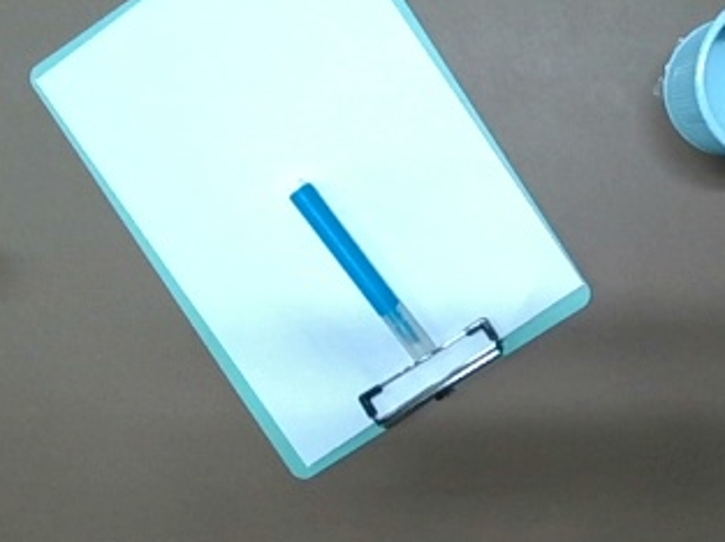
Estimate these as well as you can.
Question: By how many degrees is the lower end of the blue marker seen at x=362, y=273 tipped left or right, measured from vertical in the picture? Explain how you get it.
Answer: Ends: lower x=426, y=356; upper x=298, y=188
Result: 37 degrees right

